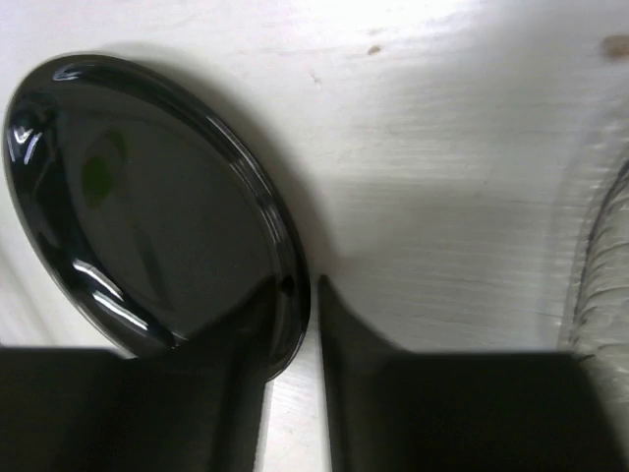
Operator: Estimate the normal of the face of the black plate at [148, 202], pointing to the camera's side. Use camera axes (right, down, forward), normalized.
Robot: (-0.38, 0.46, -0.80)
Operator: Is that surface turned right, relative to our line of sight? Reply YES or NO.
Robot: NO
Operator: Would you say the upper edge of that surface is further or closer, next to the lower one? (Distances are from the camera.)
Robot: closer
